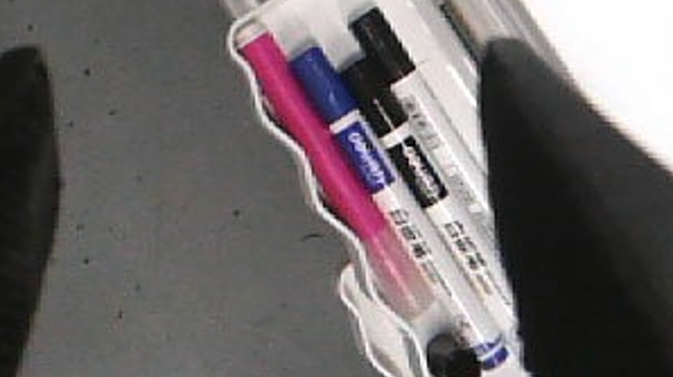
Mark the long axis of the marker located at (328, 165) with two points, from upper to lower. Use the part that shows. (242, 31) and (422, 312)
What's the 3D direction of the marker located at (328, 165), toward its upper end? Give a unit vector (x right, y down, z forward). [-0.55, -0.82, -0.16]
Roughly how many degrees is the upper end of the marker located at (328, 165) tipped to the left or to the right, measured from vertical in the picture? left by 33 deg
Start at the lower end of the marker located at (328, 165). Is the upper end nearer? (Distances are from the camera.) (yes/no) yes
